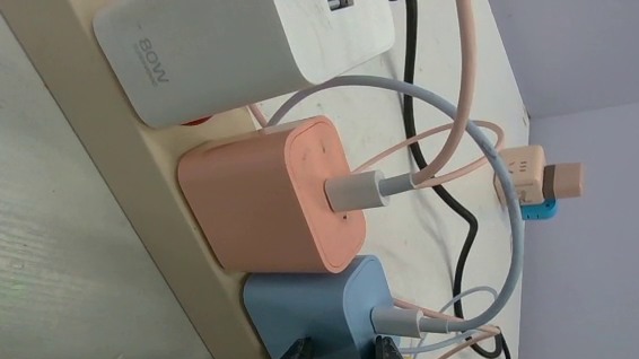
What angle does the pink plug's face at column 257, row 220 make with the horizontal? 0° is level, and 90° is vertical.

88 deg

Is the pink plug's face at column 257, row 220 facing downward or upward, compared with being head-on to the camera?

Down

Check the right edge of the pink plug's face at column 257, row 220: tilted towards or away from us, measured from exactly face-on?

Towards

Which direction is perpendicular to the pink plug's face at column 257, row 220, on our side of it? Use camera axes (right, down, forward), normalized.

x=-0.47, y=0.41, z=-0.78

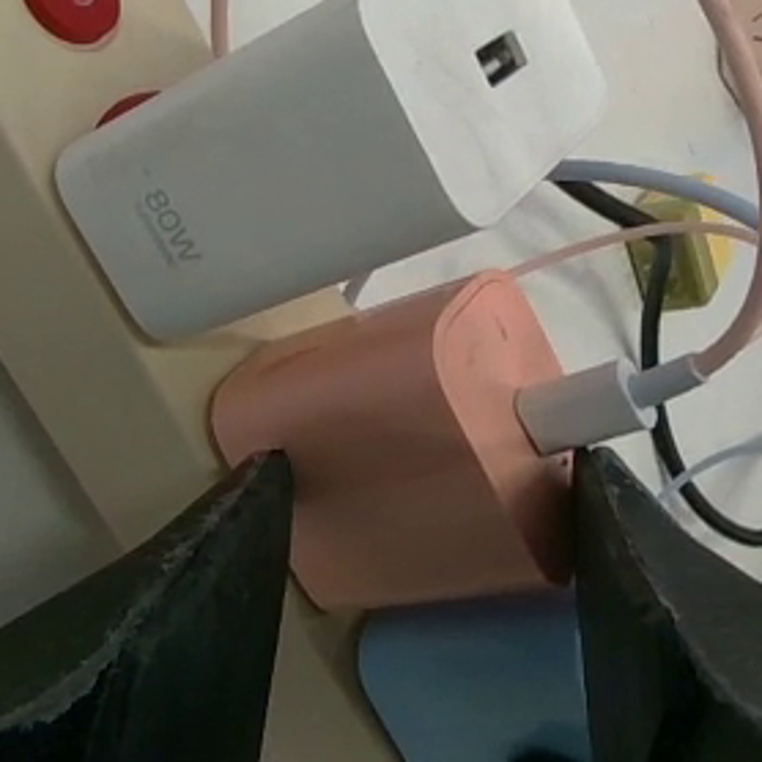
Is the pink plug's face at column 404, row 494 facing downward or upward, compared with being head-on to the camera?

Down

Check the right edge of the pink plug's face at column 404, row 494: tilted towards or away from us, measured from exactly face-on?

Towards

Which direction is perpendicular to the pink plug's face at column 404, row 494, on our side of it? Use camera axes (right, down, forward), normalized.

x=-0.48, y=0.47, z=-0.75

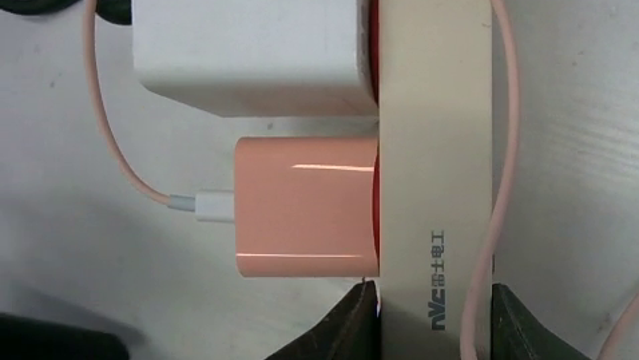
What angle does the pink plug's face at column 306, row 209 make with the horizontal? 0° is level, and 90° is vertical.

15 deg

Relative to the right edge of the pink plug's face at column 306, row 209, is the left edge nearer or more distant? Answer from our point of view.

More distant

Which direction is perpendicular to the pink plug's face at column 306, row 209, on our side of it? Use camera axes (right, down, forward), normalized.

x=-0.27, y=-0.07, z=-0.96

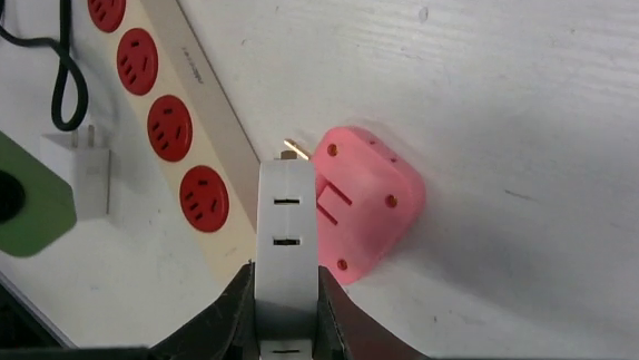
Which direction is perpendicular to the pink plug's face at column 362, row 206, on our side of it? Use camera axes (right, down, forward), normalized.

x=-0.55, y=0.09, z=-0.83

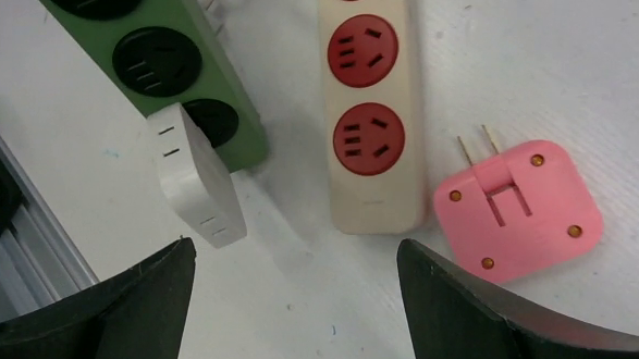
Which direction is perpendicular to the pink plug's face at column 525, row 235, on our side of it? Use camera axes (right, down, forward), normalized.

x=-0.38, y=-0.04, z=-0.93

